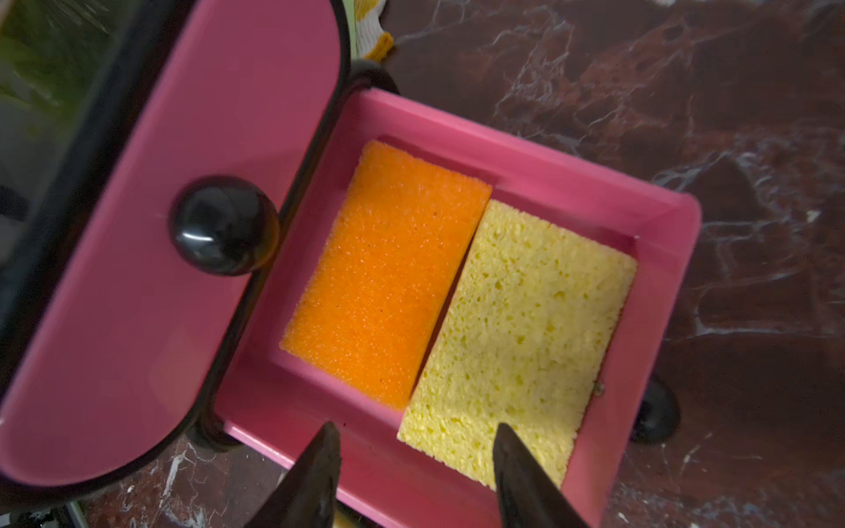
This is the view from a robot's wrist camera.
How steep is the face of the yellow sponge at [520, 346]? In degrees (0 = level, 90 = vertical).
18 degrees
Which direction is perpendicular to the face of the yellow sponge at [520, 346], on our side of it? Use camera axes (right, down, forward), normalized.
[-0.10, -0.13, -0.99]
